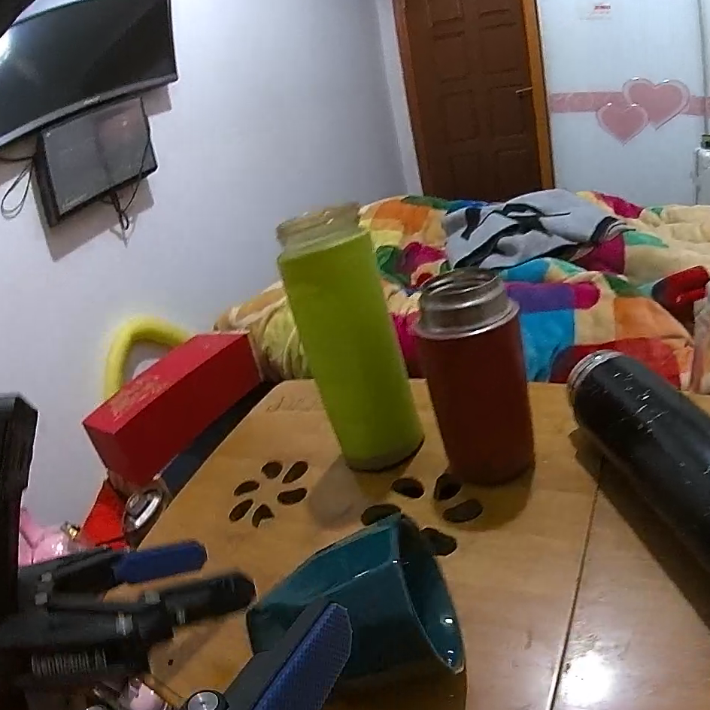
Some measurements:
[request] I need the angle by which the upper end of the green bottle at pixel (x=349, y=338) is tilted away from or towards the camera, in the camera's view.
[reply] 22° towards
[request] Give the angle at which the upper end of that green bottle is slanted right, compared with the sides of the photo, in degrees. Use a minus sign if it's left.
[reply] -16
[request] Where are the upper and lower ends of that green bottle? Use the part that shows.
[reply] (x=316, y=210) and (x=390, y=466)
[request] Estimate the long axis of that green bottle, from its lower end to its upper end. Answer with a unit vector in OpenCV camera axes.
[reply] (-0.28, -0.88, -0.38)
